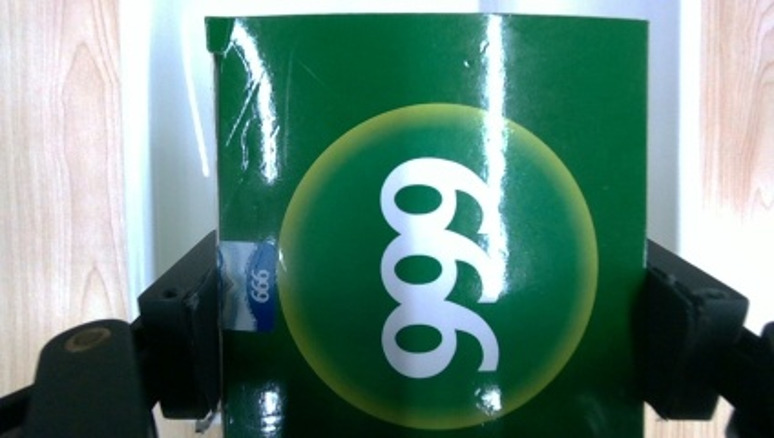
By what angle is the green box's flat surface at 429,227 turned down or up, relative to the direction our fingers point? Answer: 14° up
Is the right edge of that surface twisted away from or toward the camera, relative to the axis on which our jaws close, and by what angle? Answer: 1° away
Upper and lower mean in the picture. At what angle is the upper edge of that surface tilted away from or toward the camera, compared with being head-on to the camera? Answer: 5° toward
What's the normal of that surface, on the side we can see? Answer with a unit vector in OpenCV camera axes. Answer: x=0.02, y=0.07, z=-1.00
